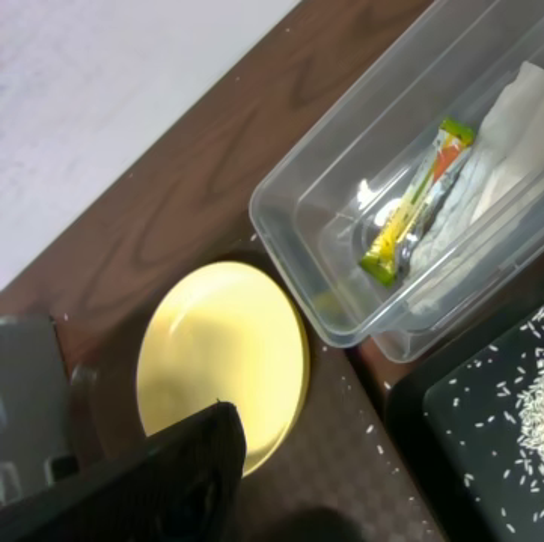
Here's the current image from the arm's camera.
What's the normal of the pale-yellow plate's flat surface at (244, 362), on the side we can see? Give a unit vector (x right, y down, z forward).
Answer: [-0.68, -0.14, -0.72]
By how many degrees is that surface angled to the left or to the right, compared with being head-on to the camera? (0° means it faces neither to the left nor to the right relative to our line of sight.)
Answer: to the left by 45 degrees
